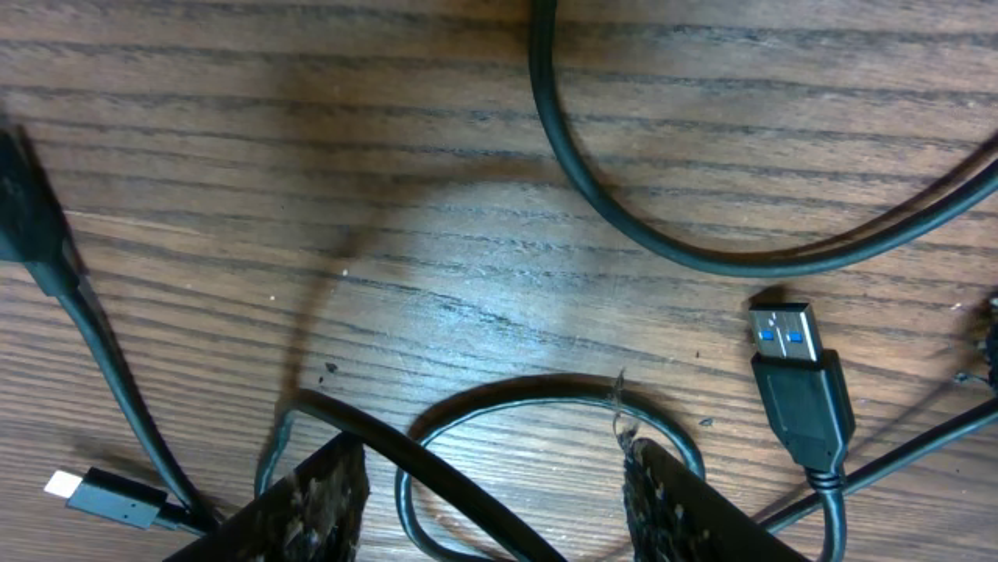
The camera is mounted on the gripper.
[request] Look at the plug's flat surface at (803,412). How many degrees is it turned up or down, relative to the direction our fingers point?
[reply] 15° down
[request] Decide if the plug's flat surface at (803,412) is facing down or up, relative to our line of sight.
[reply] Down
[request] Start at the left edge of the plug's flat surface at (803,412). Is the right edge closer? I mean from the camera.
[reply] Yes
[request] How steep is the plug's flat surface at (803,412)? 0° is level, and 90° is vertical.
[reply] 31°
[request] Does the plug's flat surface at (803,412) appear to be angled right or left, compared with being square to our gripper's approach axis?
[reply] Left
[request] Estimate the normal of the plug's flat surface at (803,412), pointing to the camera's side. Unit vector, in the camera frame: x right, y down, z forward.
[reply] (-0.54, 0.54, -0.64)
